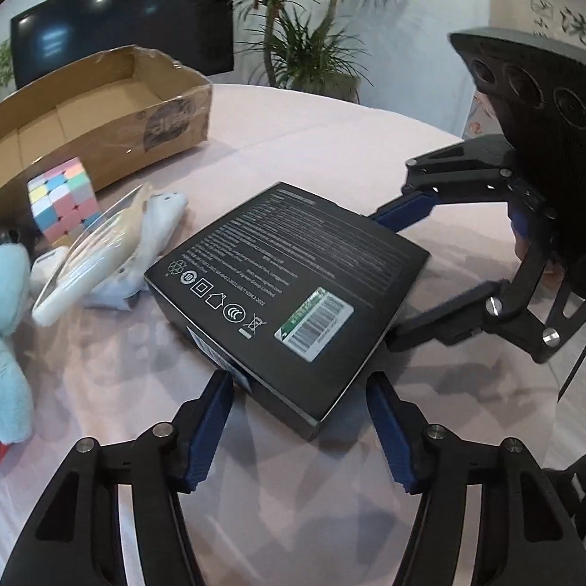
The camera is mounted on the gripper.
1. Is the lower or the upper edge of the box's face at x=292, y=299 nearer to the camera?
The lower edge.
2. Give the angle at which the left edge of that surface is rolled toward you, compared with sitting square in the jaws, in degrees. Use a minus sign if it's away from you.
1
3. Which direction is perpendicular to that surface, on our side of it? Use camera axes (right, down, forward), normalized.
[0.02, -0.60, -0.80]
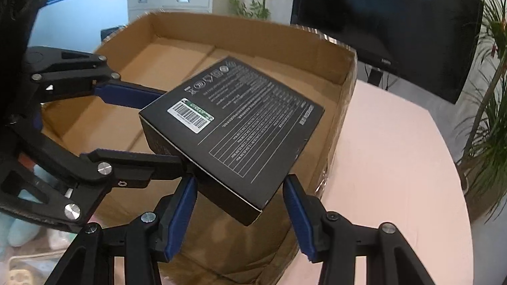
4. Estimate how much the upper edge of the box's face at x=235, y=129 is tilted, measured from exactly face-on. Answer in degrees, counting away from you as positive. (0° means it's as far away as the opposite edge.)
35
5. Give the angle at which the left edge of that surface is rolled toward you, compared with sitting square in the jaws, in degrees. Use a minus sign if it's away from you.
8
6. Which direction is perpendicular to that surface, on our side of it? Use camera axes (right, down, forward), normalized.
[0.20, -0.51, -0.83]
